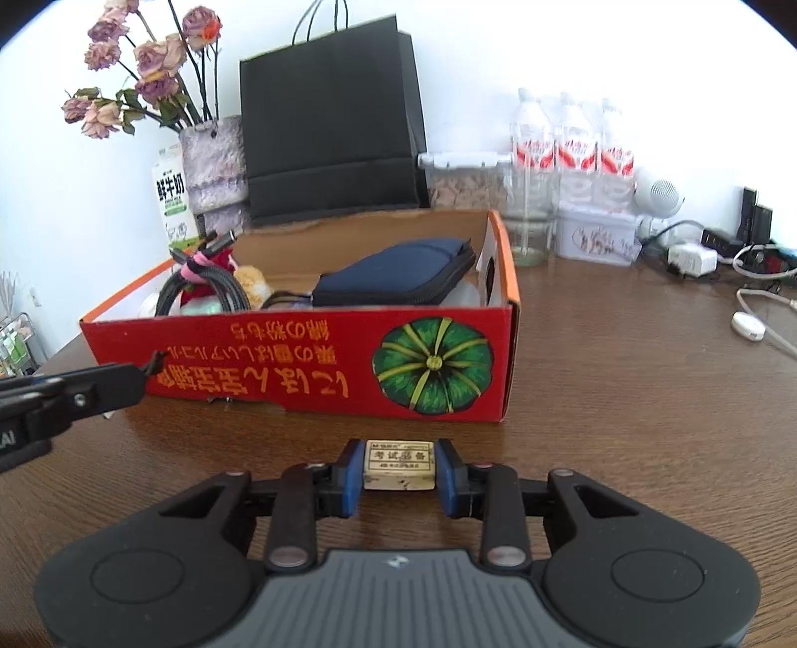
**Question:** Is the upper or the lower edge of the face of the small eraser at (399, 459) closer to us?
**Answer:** lower

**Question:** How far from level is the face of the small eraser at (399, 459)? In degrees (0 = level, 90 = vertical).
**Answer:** 10 degrees

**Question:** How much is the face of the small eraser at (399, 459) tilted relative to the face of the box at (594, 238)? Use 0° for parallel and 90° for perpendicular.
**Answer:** 84 degrees

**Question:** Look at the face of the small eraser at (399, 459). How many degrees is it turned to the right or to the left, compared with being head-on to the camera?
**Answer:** right by 1 degree

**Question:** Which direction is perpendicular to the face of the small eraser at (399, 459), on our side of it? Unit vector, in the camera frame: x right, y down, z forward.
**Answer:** [0.01, -0.94, -0.34]

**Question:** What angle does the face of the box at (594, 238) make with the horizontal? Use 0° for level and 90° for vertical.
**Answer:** 87 degrees

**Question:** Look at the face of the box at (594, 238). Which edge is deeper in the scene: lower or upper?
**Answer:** lower

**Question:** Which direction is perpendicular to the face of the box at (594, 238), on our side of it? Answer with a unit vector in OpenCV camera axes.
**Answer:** [-0.40, 0.42, -0.82]

